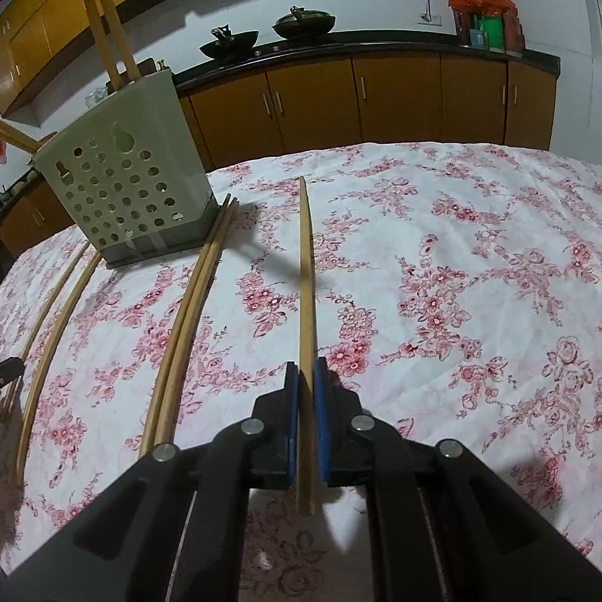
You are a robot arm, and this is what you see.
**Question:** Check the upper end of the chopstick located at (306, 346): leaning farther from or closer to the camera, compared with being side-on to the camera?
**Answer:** Farther.

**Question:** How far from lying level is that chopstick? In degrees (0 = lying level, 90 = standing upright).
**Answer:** 1 degree.

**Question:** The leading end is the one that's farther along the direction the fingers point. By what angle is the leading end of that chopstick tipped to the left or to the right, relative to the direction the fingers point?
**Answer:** 0 degrees.

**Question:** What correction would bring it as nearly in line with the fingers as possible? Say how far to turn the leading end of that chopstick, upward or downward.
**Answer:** Turn it down by 34 degrees.

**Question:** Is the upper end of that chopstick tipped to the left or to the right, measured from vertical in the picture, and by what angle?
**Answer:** 0 degrees.

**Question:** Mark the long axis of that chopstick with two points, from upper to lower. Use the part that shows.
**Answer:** (305, 176) and (308, 515)

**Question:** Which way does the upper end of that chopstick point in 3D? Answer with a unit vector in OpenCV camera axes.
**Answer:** (0.01, -0.75, 0.66)

